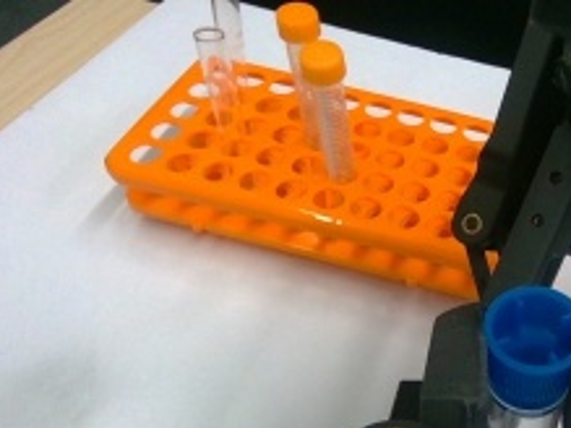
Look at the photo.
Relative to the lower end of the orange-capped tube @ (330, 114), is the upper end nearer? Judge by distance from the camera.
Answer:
Yes.
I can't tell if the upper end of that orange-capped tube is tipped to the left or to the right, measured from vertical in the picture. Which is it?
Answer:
To the left.
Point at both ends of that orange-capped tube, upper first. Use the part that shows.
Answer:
(319, 40) and (341, 182)
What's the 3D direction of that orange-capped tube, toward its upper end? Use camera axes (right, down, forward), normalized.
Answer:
x=-0.17, y=-0.57, z=-0.80
